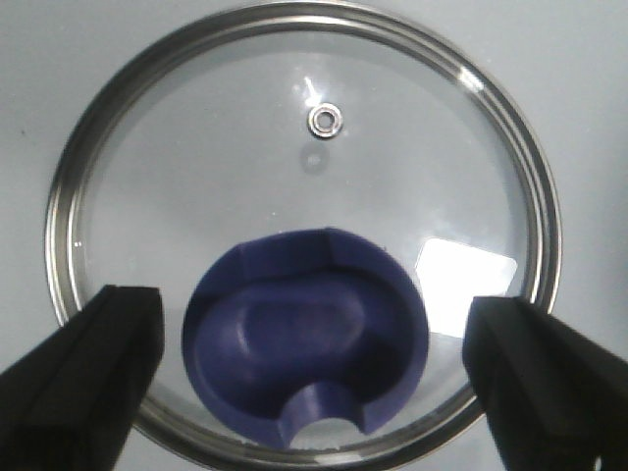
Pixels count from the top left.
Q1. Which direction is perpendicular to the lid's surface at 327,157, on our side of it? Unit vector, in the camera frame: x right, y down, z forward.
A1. x=0.03, y=0.30, z=-0.95

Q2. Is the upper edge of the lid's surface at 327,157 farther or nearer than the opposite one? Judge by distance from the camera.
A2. Nearer

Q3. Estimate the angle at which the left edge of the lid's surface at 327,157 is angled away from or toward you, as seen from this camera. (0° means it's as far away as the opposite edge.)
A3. 3 degrees toward me

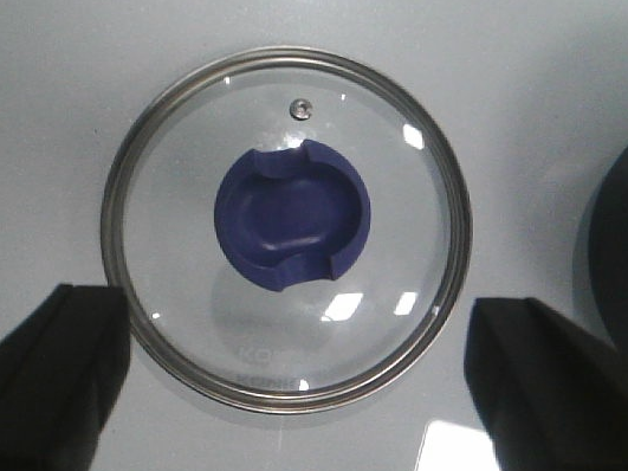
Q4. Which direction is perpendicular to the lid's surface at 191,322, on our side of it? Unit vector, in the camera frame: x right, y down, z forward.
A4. x=0.08, y=-0.04, z=-1.00

